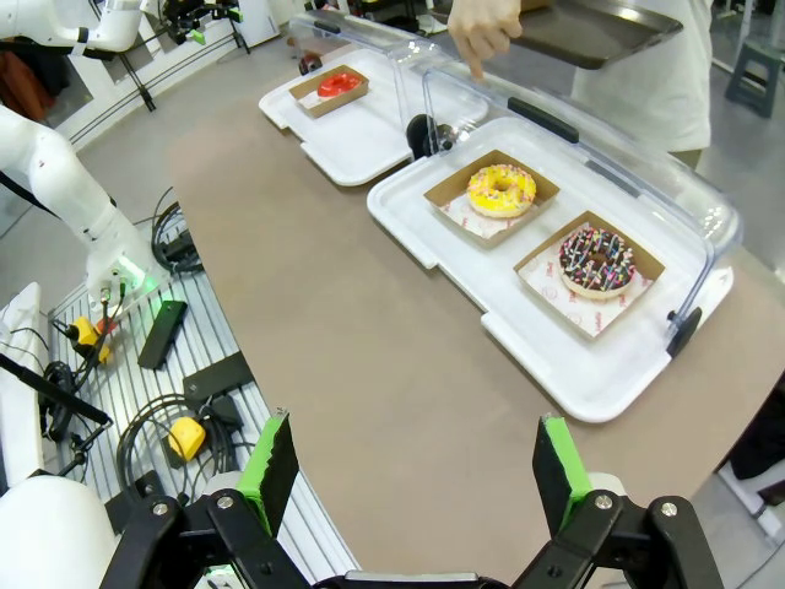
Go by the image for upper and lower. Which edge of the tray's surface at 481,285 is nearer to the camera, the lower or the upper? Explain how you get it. Normal (right, down, forward): (-0.21, -0.56, -0.80)
Result: The lower edge.
